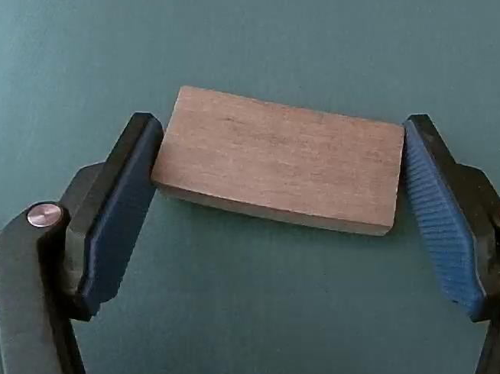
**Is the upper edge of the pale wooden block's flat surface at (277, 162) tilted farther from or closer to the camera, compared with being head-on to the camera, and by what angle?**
Farther by 17 degrees.

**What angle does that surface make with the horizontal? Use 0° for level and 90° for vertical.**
7 degrees.

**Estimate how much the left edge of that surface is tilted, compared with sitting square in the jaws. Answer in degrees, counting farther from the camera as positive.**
-1

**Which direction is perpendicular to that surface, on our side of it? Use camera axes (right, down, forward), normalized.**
[-0.04, -0.24, -0.97]

